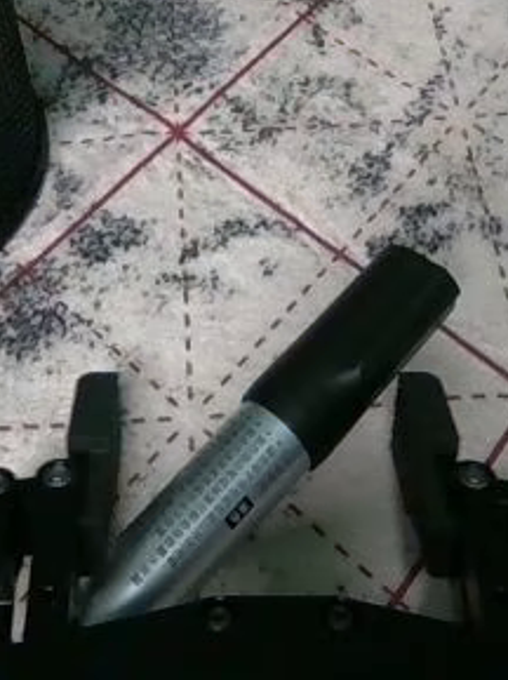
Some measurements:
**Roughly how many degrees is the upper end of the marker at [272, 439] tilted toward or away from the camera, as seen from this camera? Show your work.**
Ends: upper [433, 260]; lower [94, 635]
Axis, lower to upper (right, down, forward): [0.67, -0.68, 0.29]
Result: 15 degrees away from the camera.

